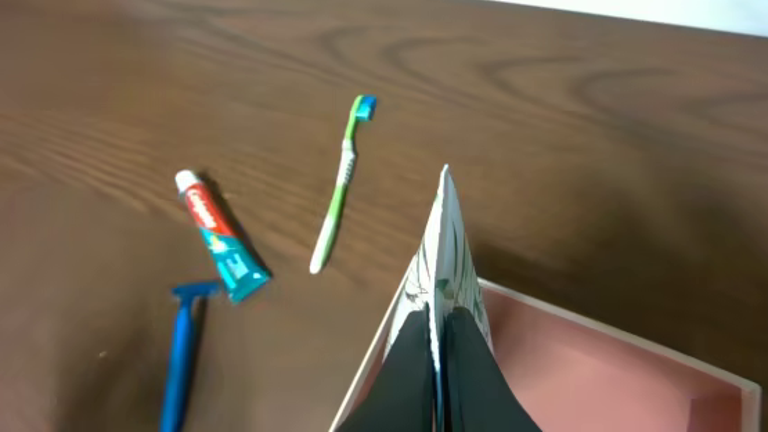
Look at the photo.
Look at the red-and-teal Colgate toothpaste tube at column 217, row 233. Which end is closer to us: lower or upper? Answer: lower
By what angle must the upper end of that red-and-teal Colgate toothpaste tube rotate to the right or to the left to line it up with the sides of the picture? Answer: turn it 30° right
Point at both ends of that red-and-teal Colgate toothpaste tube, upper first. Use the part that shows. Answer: column 181, row 171 and column 252, row 293
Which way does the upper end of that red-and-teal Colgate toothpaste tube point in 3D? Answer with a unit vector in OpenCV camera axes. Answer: (-0.57, -0.72, 0.40)
